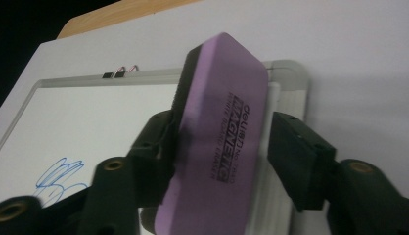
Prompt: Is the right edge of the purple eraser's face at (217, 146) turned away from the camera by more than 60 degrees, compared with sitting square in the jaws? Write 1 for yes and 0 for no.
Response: 0

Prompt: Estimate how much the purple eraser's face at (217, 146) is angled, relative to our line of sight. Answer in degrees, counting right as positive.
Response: 41

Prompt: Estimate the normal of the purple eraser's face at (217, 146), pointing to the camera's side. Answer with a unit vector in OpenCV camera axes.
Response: x=0.61, y=-0.09, z=-0.78

